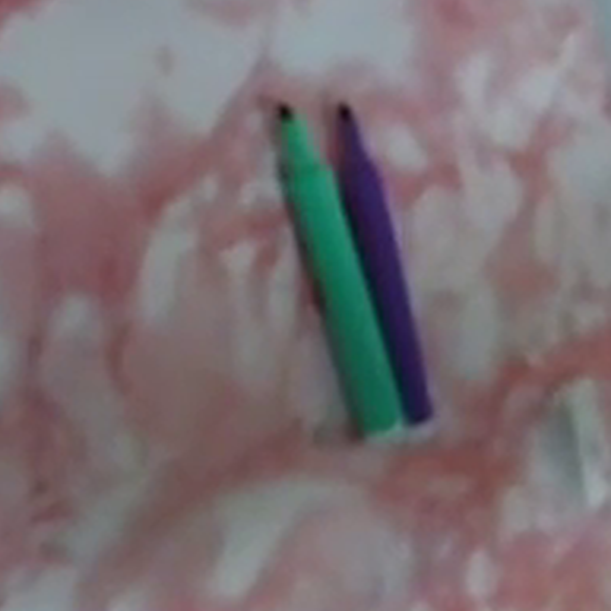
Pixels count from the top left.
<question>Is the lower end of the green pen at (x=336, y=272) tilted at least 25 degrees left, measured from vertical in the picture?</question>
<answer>Nope.</answer>
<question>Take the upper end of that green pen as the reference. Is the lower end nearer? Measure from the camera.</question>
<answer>Nope.</answer>
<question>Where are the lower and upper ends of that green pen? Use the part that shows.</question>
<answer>(x=383, y=436) and (x=283, y=108)</answer>
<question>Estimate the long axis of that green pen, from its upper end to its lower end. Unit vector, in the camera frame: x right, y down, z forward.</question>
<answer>[0.31, 0.93, 0.18]</answer>
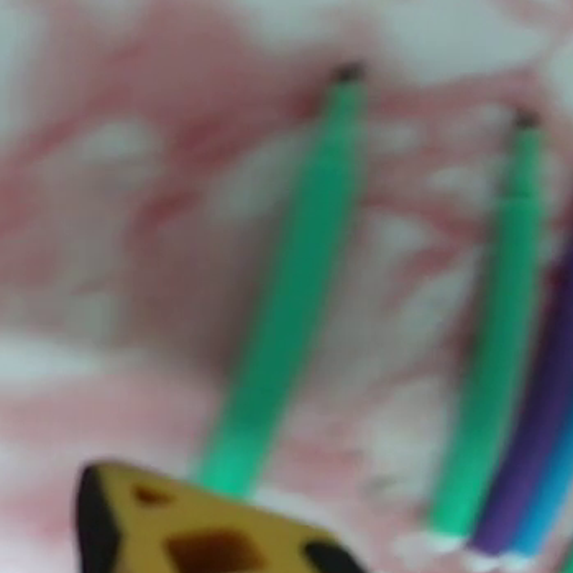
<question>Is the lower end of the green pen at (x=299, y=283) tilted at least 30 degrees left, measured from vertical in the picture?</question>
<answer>Nope.</answer>
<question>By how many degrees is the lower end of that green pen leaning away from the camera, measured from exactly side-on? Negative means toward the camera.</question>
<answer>-5</answer>
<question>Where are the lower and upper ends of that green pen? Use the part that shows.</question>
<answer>(x=216, y=492) and (x=356, y=64)</answer>
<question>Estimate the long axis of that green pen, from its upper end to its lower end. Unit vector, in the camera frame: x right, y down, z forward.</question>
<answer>[-0.31, 0.95, -0.06]</answer>
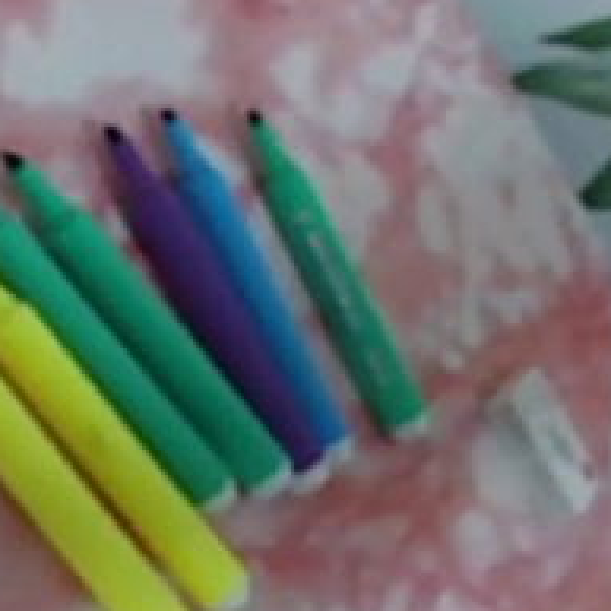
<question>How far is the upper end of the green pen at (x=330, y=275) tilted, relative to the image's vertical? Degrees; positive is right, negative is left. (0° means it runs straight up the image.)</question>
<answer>-27</answer>
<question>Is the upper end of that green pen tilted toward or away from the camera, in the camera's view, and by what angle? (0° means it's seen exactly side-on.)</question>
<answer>2 degrees away from the camera.</answer>
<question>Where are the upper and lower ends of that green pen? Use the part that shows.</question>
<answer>(x=248, y=114) and (x=413, y=436)</answer>
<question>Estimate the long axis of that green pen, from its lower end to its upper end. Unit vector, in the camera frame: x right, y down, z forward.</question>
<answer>[-0.46, -0.89, 0.03]</answer>
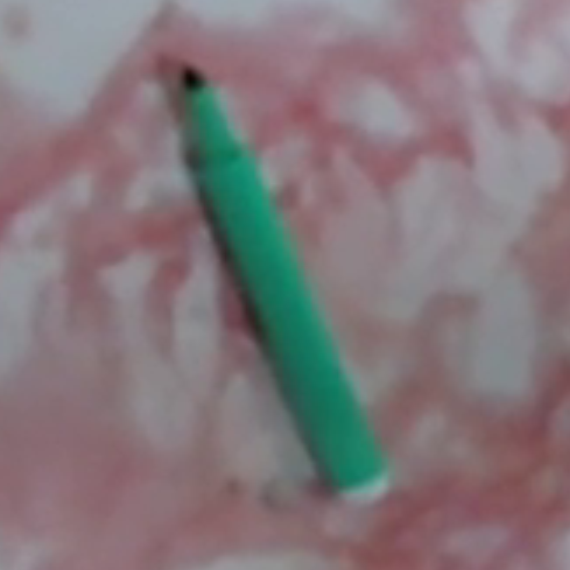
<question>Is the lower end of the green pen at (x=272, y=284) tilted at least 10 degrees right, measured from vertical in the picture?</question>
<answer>Yep.</answer>
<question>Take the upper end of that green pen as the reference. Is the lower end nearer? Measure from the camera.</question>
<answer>Nope.</answer>
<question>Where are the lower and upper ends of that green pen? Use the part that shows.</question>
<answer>(x=367, y=500) and (x=184, y=67)</answer>
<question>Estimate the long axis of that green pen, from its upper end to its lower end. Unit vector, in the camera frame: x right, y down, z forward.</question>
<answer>[0.39, 0.91, 0.15]</answer>
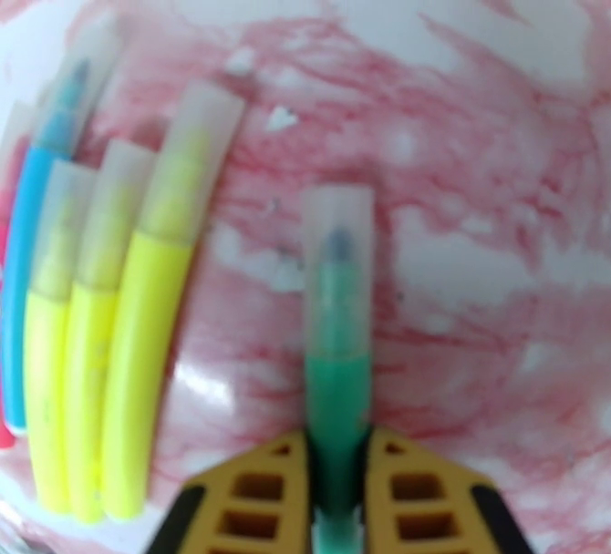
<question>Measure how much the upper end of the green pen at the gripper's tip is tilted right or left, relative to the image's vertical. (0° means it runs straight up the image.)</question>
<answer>0 degrees.</answer>
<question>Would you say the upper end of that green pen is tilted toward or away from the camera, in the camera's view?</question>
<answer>Toward the camera.</answer>
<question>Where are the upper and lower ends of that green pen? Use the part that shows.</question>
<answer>(x=339, y=185) and (x=338, y=553)</answer>
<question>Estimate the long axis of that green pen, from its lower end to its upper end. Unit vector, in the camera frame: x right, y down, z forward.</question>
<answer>[0.00, -1.00, -0.07]</answer>
